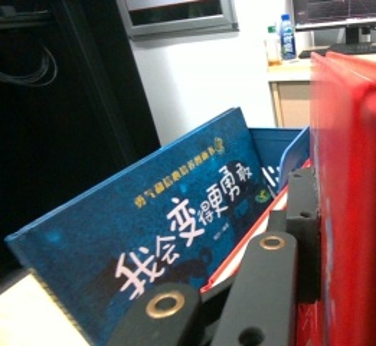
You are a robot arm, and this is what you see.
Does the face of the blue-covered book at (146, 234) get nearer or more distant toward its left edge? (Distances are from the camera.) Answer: Nearer
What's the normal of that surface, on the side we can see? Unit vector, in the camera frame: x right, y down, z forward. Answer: (0.69, -0.08, -0.72)
